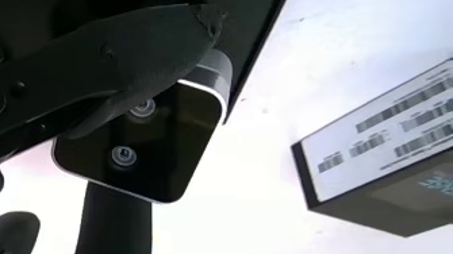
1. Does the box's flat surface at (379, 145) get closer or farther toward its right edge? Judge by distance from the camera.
Closer.
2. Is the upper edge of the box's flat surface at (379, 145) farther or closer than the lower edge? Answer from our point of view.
Farther.
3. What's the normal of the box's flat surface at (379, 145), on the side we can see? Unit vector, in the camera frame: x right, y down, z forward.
[-0.68, -0.22, -0.70]
